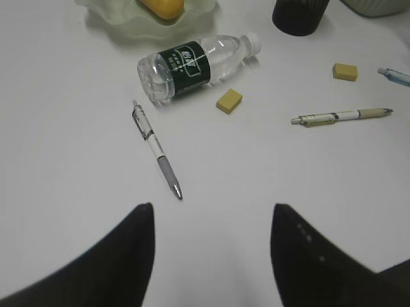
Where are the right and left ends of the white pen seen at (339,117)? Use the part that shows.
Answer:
(393,110) and (291,123)
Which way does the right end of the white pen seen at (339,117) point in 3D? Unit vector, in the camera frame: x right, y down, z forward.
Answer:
(0.98, -0.13, 0.14)
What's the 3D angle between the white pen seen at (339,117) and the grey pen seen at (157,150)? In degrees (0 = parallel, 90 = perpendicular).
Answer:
73°
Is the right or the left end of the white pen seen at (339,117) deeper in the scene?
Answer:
right
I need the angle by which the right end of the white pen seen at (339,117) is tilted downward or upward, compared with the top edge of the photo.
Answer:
7° up
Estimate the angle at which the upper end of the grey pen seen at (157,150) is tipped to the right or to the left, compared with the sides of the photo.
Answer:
27° left
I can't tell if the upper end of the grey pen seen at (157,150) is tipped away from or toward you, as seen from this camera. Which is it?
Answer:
away
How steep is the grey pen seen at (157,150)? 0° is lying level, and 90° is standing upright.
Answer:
0°
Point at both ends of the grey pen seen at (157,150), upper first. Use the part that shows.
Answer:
(132,101) and (181,199)
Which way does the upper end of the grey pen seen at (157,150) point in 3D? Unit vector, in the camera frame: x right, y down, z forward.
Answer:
(-0.46, -0.78, 0.42)
